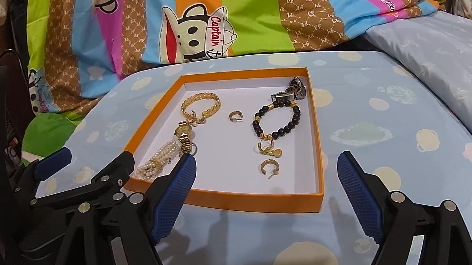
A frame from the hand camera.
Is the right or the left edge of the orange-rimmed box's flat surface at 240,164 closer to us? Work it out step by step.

Normal (right, down, forward): x=-0.21, y=-0.71, z=-0.67
Result: The right edge.

